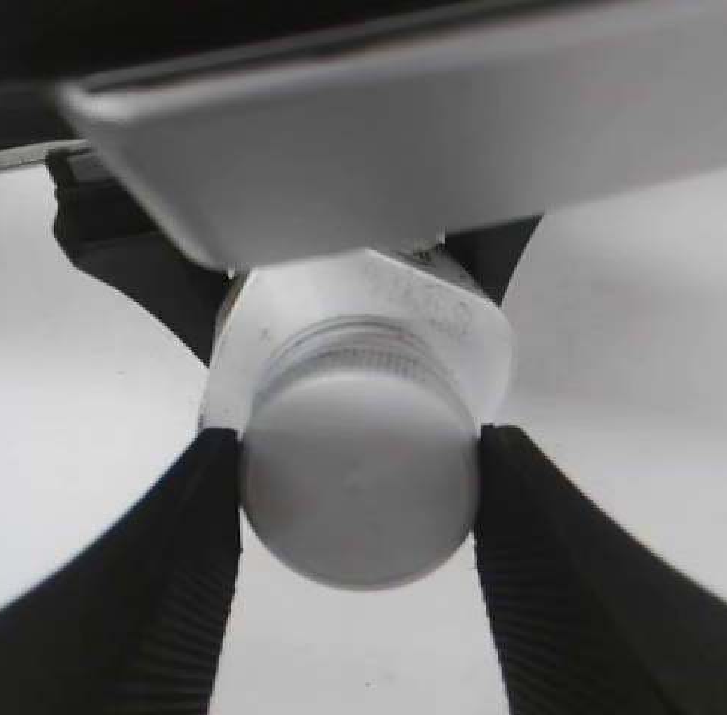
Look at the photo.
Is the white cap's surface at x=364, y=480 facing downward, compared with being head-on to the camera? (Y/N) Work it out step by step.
Normal (right, down, forward): x=-0.04, y=0.24, z=-0.97
Result: Y
